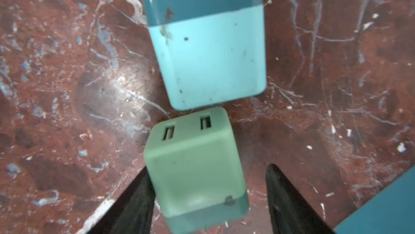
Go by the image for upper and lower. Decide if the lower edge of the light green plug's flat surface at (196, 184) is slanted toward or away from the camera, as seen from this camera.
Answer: away
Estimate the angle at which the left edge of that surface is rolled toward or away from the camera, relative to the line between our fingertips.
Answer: 3 degrees toward
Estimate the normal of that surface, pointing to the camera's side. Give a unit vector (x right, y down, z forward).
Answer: [0.05, 0.45, -0.89]
